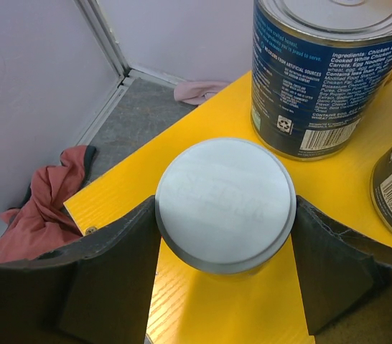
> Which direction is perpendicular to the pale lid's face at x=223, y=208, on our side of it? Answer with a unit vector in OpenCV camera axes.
(-0.17, -0.41, -0.90)
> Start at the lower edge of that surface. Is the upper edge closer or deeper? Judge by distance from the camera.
deeper
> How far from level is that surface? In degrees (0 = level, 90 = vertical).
1 degree
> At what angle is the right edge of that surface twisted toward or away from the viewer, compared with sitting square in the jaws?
4 degrees toward the viewer
